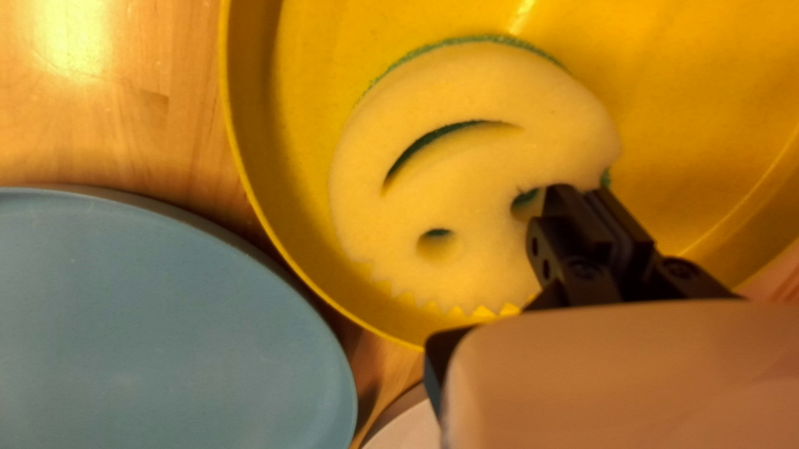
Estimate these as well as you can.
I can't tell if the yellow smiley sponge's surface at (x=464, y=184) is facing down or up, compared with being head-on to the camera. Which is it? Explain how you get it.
Normal (right, down, forward): [-0.02, 0.50, -0.87]
Result: Down.
